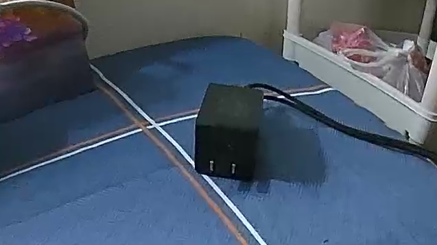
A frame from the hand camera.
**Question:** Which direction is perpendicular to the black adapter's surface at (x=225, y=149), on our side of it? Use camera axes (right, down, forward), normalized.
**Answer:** [-0.09, 0.44, -0.90]

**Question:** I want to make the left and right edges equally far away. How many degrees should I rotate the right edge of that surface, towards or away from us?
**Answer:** turn it 6° away from us

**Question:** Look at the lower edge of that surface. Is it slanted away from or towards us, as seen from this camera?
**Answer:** away

